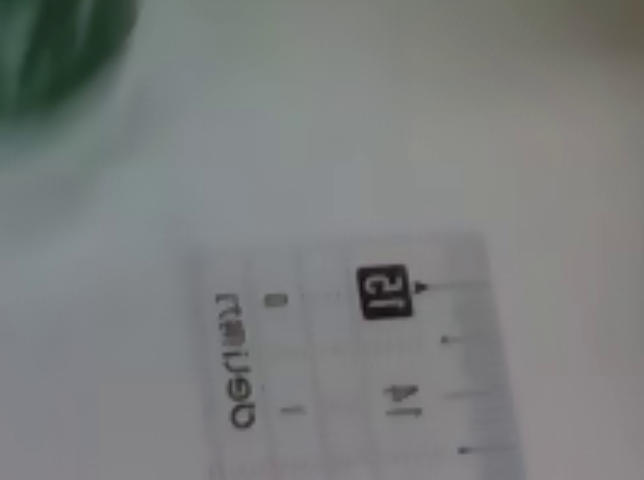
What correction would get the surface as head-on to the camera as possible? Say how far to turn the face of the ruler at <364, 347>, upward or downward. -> Turn it downward by 28 degrees
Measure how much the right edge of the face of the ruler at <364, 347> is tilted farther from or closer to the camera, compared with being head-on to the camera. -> Farther from the camera by 6 degrees
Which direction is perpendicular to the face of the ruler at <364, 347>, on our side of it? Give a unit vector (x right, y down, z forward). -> x=0.07, y=-0.51, z=-0.86
